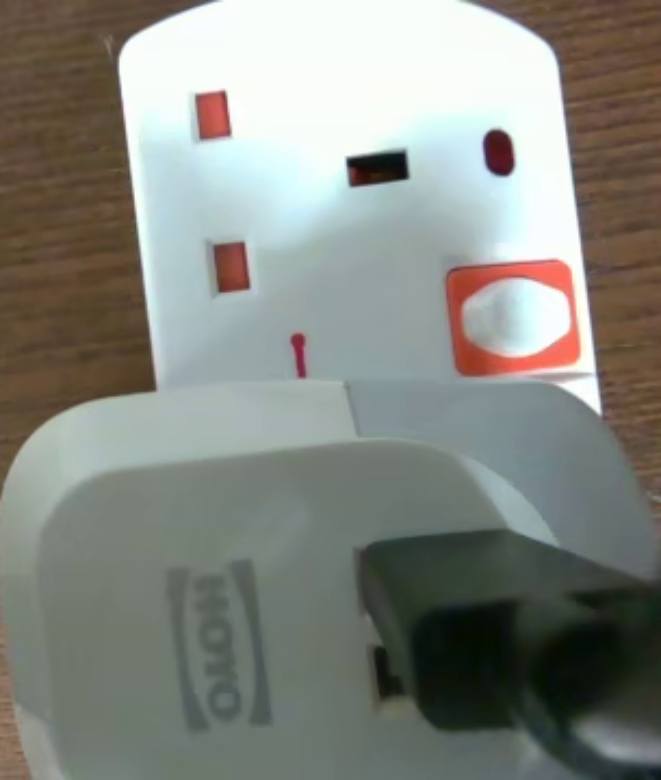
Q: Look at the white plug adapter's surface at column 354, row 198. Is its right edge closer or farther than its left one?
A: Farther
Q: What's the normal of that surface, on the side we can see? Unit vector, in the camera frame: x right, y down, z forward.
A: [0.13, -0.01, -0.99]
